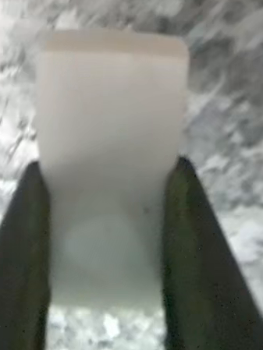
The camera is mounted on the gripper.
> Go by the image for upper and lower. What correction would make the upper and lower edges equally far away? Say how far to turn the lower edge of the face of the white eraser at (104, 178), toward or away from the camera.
Turn it 31 degrees toward the camera
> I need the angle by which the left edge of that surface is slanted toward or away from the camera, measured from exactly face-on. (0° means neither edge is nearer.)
1 degree toward
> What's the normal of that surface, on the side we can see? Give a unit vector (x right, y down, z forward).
(0.06, 0.50, -0.86)
